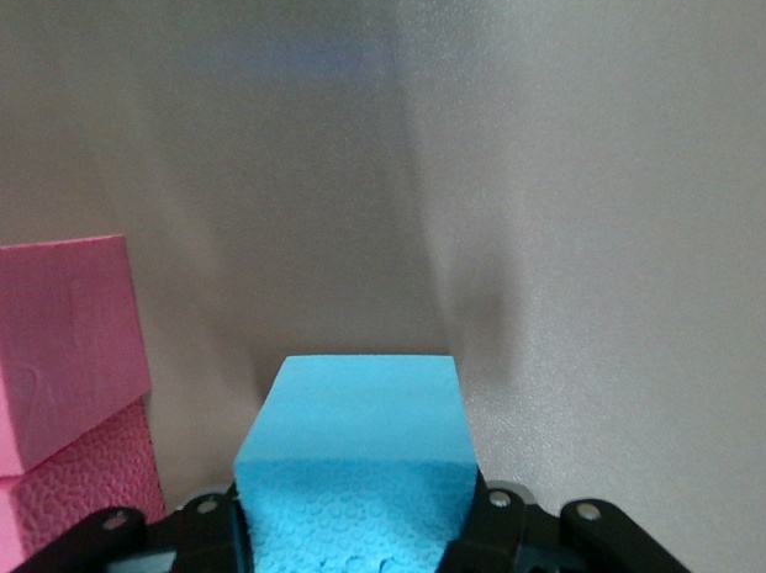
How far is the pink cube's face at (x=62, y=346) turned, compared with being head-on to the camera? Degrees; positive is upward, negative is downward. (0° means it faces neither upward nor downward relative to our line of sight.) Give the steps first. Normal (right, down, forward): x=0.99, y=-0.07, z=-0.09
Result: 2
